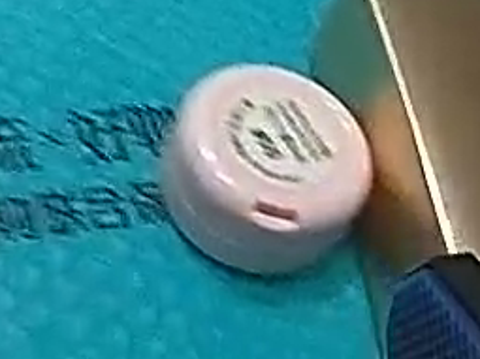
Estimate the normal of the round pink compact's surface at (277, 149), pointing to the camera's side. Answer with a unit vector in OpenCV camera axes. (0.34, -0.54, -0.77)
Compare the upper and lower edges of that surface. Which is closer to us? lower
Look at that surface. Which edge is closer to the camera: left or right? left
